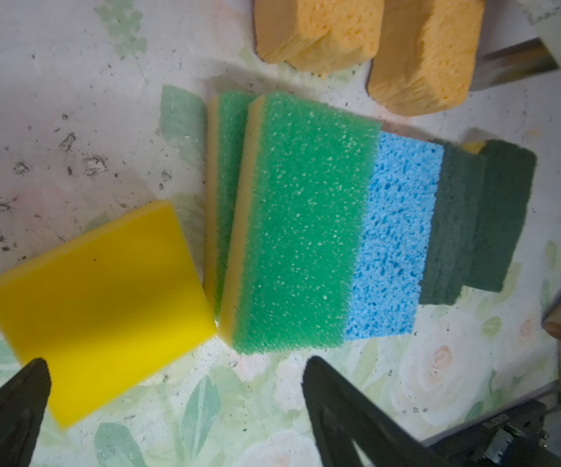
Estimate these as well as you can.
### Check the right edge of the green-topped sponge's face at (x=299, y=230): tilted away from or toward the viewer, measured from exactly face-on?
Away

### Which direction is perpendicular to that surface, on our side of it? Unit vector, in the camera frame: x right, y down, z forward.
[0.62, 0.14, -0.77]

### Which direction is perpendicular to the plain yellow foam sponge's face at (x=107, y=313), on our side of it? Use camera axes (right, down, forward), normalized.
[0.64, 0.13, -0.76]

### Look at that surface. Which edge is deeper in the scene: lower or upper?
Lower

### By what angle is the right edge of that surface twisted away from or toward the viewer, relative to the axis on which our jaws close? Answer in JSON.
{"direction": "away", "degrees": 18}

